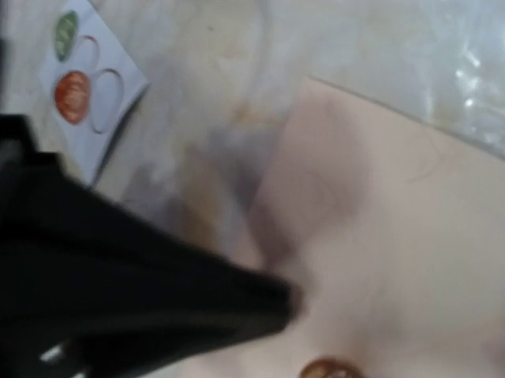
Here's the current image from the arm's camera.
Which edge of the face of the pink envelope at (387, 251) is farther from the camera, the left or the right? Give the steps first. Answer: Normal (right, down, forward): x=-0.62, y=-0.04, z=-0.78
Result: The left edge
